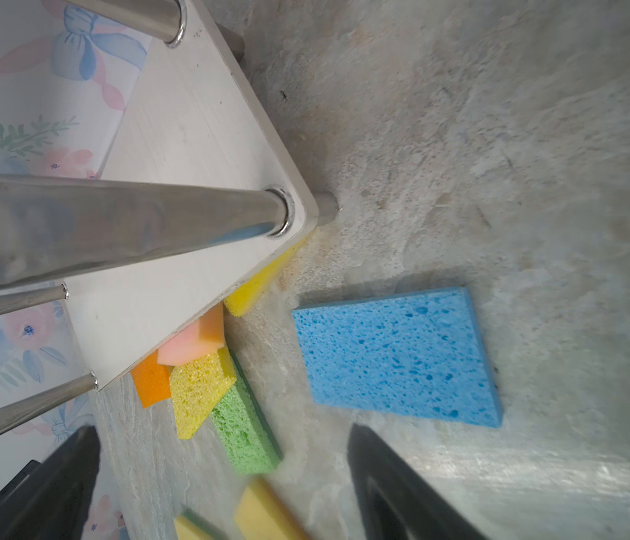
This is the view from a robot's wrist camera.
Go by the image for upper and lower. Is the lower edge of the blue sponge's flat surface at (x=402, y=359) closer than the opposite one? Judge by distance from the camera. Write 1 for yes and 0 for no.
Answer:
0
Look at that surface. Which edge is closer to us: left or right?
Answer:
right
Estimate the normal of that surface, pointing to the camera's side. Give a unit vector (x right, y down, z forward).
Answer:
x=-0.51, y=0.18, z=-0.84
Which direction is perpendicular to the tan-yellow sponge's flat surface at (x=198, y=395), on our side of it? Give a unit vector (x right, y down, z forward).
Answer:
x=-0.67, y=-0.17, z=-0.72
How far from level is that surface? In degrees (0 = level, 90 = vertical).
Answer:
24 degrees
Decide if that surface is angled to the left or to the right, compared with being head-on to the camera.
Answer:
left
